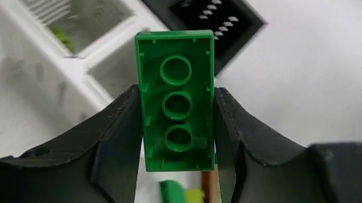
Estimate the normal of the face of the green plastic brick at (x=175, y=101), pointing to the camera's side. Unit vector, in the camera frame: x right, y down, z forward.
[-0.04, 0.35, -0.94]

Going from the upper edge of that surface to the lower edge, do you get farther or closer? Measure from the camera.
Farther

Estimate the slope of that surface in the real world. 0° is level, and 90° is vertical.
43 degrees

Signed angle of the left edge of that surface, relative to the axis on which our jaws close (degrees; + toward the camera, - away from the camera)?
-1

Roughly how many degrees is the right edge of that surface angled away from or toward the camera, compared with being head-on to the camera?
Toward by 4 degrees

